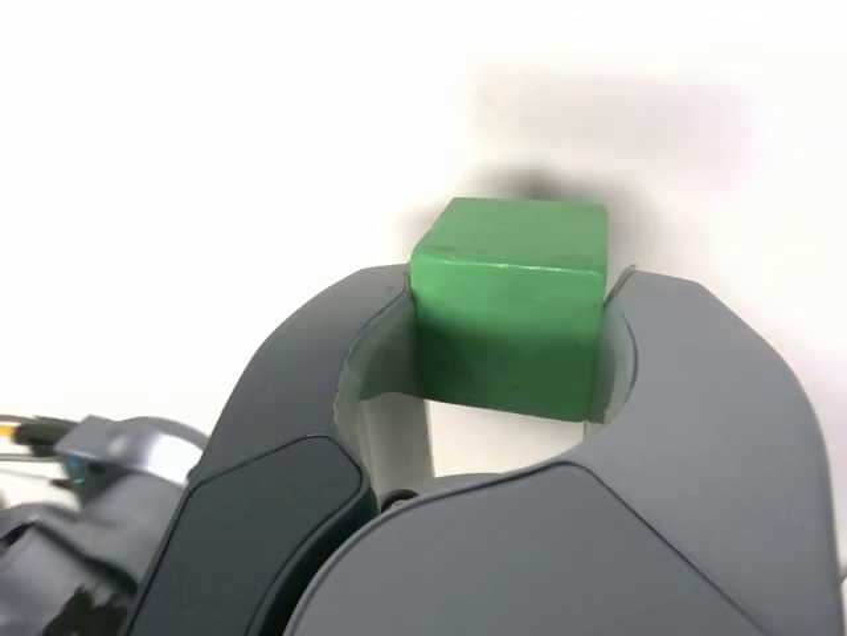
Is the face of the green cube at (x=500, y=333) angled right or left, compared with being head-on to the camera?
left
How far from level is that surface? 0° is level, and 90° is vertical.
7 deg
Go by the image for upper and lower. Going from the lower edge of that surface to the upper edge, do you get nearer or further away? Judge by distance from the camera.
nearer
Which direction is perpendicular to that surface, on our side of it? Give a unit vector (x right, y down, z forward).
x=-0.28, y=0.46, z=-0.84
